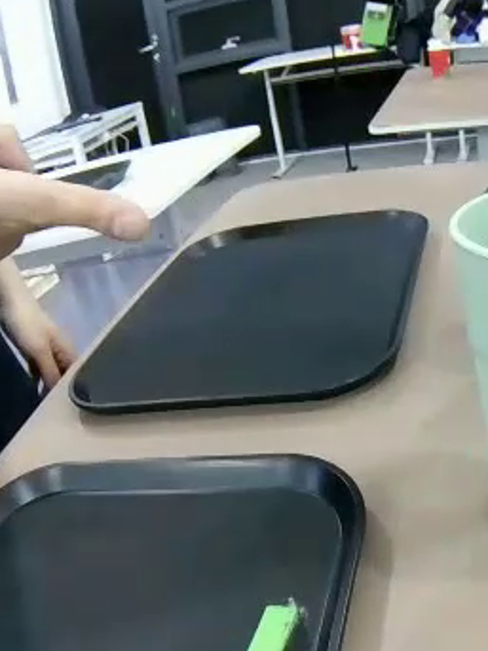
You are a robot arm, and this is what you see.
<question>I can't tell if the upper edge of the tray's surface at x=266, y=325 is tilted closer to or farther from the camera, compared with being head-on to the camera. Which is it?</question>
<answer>Farther from the camera</answer>
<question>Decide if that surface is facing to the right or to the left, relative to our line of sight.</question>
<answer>To the left</answer>
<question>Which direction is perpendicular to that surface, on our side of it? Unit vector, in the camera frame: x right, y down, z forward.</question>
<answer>[-0.26, -0.87, -0.42]</answer>
